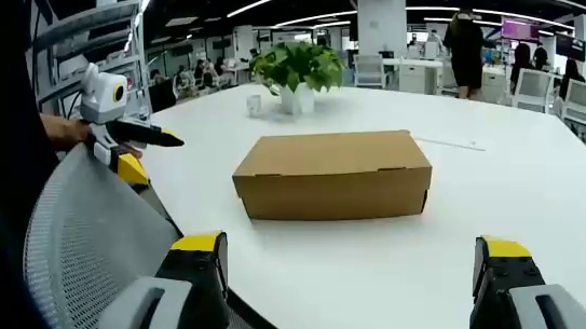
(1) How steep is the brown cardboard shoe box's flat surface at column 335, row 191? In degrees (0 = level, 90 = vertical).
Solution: 88°
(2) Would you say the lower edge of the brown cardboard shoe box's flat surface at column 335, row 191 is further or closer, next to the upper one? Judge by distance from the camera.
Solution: further
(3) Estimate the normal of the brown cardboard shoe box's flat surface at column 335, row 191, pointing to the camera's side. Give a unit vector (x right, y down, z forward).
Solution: [-0.18, 0.52, -0.83]
